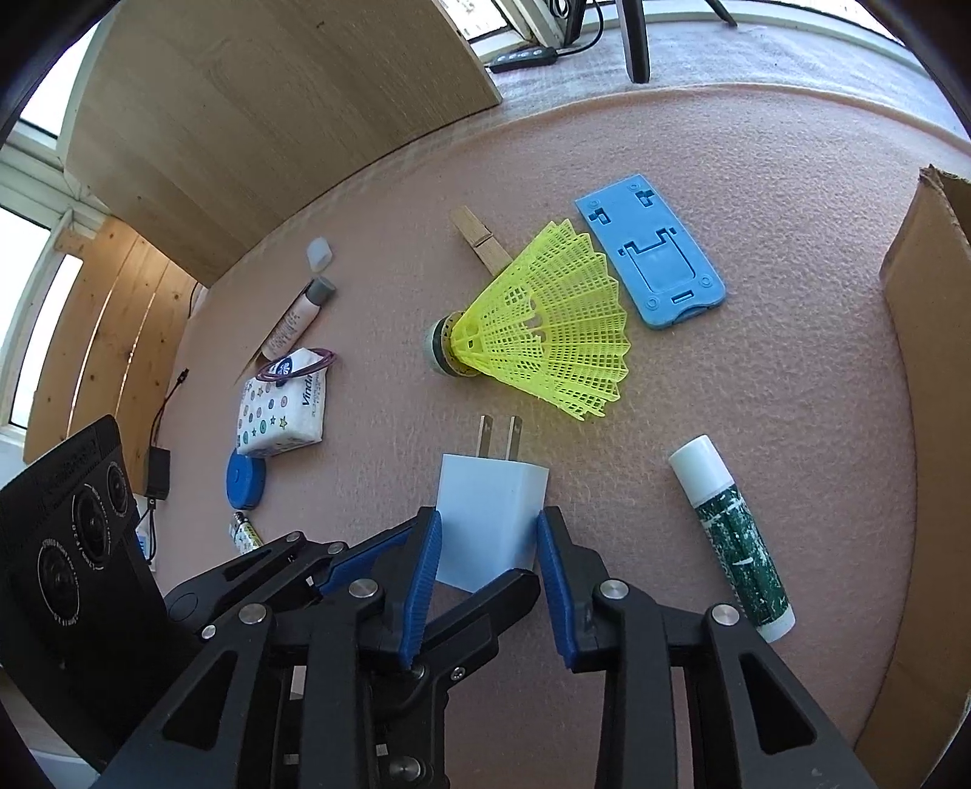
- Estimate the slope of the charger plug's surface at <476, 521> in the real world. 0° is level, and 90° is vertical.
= 2 deg
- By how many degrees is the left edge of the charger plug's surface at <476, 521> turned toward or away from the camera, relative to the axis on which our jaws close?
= 28 deg away from the camera
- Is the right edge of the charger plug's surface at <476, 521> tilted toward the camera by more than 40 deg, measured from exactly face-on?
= No
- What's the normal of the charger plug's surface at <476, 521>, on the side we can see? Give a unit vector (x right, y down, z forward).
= (-0.46, -0.28, -0.84)
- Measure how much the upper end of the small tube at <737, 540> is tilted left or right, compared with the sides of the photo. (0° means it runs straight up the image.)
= 26 deg left
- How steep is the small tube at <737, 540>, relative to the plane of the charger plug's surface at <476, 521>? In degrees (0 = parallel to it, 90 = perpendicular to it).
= 2 deg
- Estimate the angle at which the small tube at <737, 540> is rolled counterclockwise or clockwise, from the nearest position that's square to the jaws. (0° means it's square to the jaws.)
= 30 deg counterclockwise
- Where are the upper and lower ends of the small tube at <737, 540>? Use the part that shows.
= <684, 445> and <780, 637>
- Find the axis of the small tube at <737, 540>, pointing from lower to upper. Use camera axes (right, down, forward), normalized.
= (-0.38, -0.77, 0.51)
